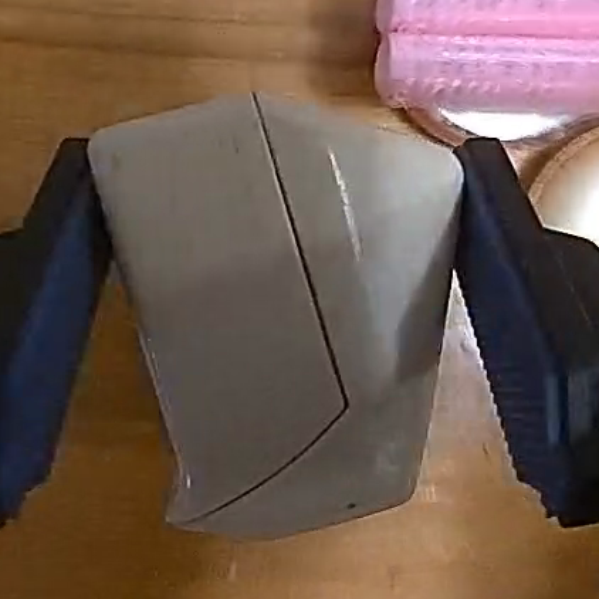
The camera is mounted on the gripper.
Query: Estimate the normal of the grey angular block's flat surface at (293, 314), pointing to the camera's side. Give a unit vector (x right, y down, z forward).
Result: (0.12, 0.19, -0.97)
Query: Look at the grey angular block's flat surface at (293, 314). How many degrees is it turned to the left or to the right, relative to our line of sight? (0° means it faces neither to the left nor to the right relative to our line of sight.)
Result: 7 degrees to the right.
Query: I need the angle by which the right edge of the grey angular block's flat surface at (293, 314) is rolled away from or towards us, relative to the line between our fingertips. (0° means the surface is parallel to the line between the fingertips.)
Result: 5 degrees away from us.
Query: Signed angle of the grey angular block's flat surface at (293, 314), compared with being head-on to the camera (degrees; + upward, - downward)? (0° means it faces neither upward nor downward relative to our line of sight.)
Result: -12
